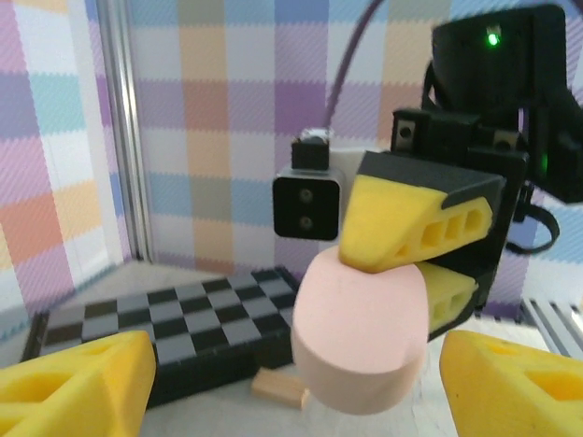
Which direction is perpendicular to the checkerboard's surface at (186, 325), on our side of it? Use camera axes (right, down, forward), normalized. x=0.02, y=-0.94, z=-0.34
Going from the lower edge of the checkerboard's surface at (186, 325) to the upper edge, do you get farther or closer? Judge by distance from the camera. farther
